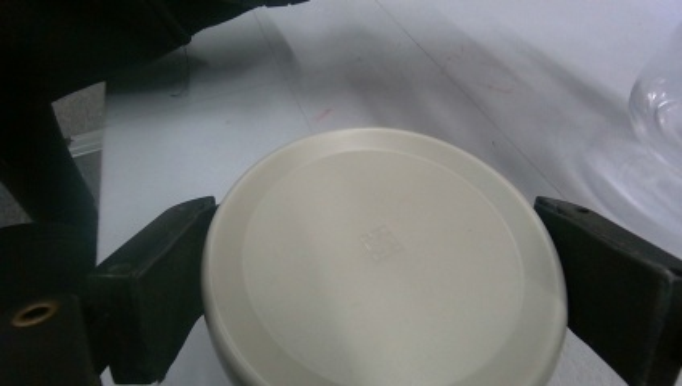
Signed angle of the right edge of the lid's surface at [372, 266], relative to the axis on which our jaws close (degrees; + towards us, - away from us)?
-2
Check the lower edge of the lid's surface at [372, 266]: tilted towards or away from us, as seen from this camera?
towards
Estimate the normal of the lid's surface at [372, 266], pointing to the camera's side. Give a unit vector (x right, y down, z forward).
(0.05, -0.60, -0.79)
